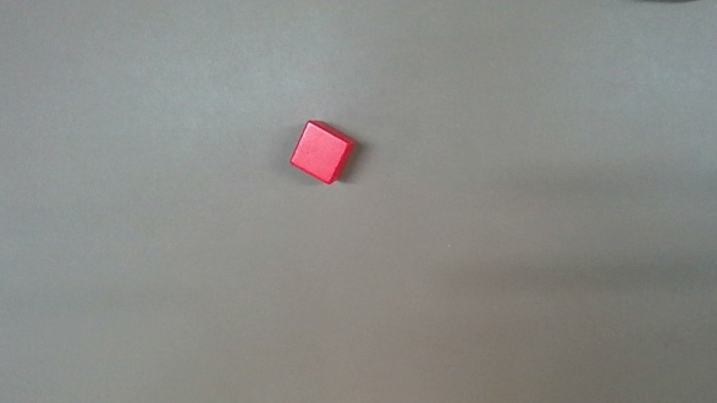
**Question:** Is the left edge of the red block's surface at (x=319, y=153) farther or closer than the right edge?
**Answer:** Farther.

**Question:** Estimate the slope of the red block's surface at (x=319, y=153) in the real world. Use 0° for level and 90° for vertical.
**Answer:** 1°.

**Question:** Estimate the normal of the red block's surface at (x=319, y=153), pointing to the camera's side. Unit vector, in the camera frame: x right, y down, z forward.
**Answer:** [-0.13, 0.15, -0.98]

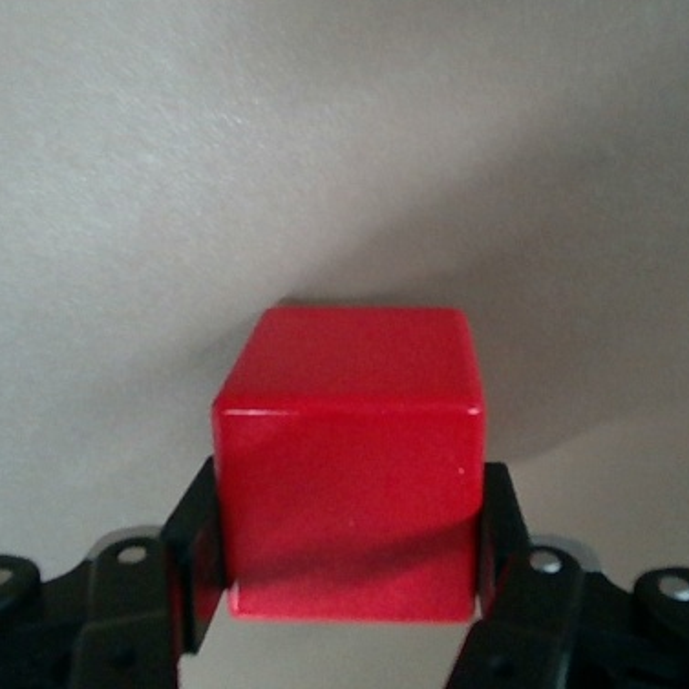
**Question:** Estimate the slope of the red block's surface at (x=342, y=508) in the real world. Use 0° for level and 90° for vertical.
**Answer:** 1°.

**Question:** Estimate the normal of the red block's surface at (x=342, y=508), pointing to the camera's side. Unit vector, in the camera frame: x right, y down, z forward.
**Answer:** [-0.09, 0.35, -0.93]

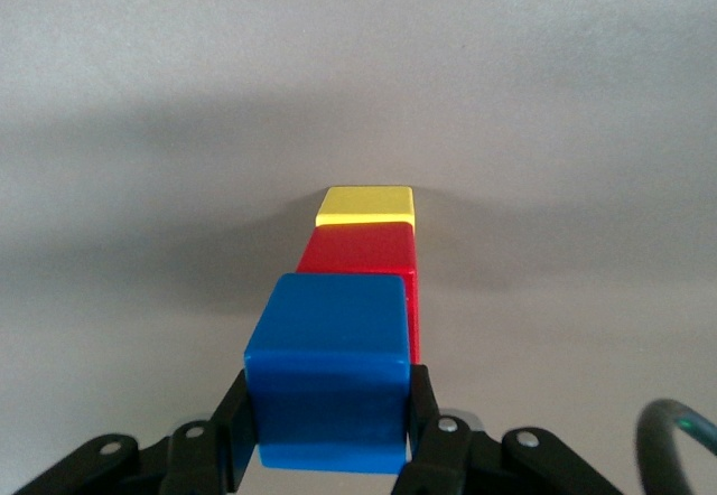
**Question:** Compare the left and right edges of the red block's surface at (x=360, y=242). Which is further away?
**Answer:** Left.

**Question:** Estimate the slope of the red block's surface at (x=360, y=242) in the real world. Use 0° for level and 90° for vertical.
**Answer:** 85°.

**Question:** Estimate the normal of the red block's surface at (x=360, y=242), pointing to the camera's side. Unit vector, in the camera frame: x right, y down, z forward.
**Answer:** [-0.07, -0.87, -0.50]

